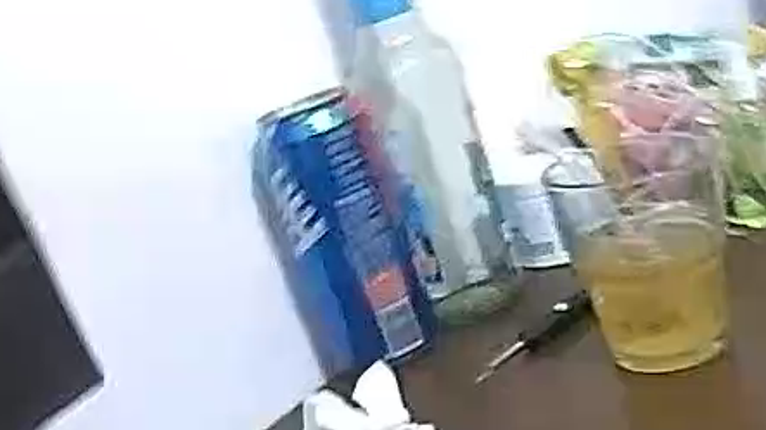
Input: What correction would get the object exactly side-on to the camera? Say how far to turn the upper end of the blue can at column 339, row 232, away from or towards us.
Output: turn it 13 deg away from us
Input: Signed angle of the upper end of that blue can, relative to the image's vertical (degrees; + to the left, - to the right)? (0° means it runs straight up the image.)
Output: 17
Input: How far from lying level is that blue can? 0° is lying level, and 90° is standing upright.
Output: 87 deg
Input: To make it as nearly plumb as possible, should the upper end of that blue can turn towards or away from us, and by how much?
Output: turn it 2 deg towards us
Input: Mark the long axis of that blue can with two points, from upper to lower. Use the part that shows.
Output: column 301, row 99 and column 380, row 366
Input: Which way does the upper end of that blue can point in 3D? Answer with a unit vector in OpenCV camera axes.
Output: [-0.27, -0.94, -0.21]
